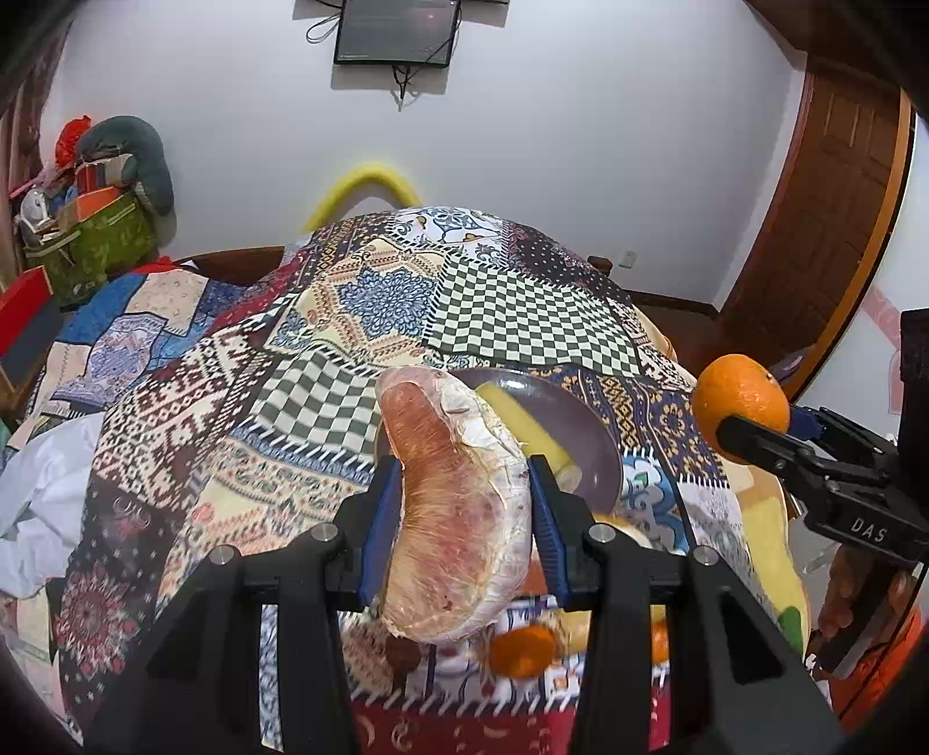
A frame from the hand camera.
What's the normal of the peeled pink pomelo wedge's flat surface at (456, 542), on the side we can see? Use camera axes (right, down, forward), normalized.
[-0.49, -0.40, -0.78]

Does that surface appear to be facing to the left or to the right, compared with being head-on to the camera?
Left.

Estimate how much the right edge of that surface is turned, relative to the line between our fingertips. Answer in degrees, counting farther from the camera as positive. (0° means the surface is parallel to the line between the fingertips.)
-30

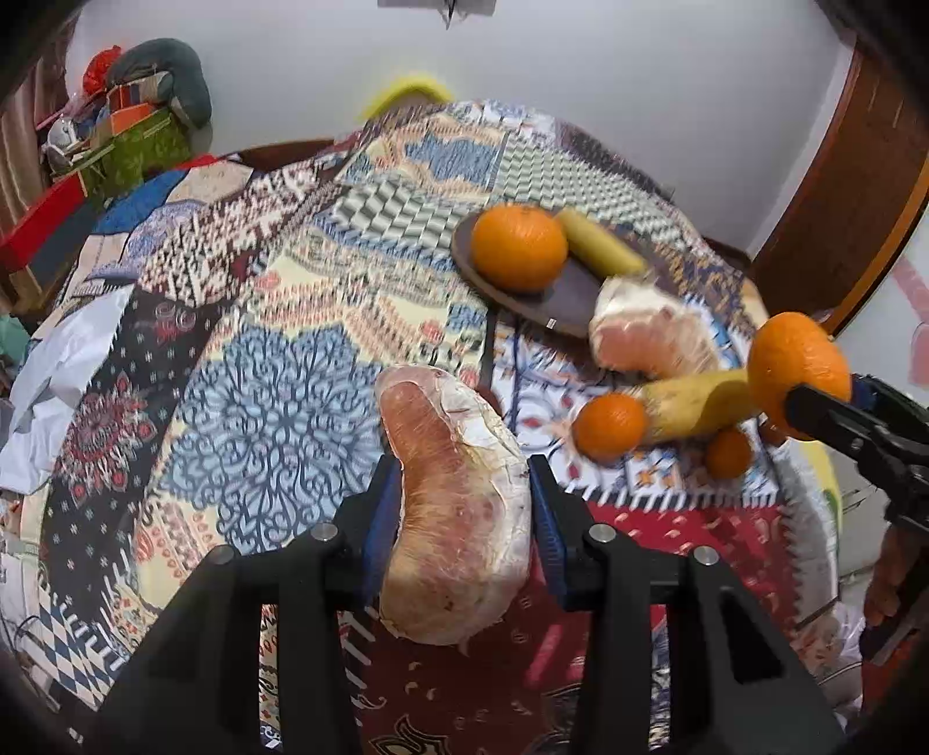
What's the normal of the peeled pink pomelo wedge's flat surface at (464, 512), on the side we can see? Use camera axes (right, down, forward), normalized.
[-0.34, -0.47, -0.81]

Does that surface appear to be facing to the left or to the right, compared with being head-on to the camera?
Left.

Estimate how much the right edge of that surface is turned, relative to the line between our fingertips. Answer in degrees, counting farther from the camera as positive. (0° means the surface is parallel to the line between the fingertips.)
-21

